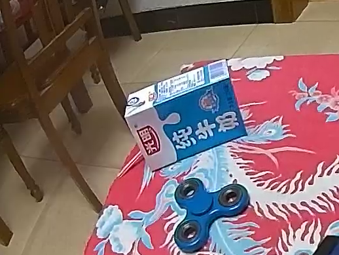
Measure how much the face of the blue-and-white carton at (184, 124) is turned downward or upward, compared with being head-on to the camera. Downward by 32 degrees
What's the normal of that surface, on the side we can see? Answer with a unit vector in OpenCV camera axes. (0.01, 0.53, -0.85)
